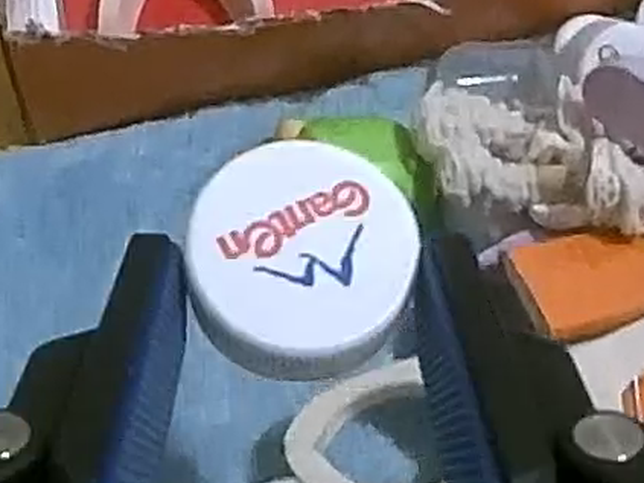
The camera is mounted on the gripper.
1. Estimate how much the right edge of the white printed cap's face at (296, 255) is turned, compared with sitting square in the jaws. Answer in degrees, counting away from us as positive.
2
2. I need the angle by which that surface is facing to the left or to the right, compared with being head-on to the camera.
3° right
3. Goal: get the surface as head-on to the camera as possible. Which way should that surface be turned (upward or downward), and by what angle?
turn it 22° down
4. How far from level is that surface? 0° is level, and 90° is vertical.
10°
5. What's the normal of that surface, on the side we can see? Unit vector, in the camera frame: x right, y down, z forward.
(0.08, -0.38, -0.92)
